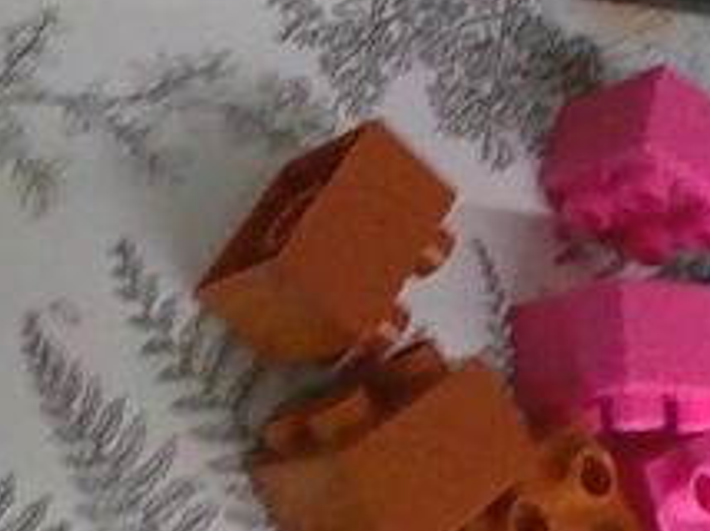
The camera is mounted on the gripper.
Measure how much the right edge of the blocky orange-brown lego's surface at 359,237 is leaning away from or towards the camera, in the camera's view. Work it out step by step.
Normal (right, down, forward): (0.50, -0.19, -0.84)
Result: 31 degrees away

